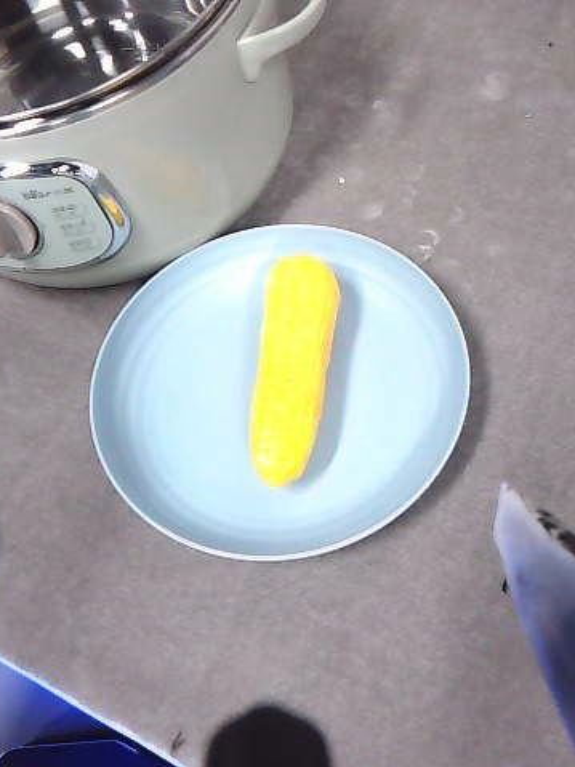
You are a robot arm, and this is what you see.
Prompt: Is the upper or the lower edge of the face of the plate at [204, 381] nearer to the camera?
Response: the lower edge

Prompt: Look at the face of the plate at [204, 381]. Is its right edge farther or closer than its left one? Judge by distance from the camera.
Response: closer

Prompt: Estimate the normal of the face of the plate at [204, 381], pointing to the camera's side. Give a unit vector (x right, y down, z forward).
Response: (-0.13, -0.48, -0.87)

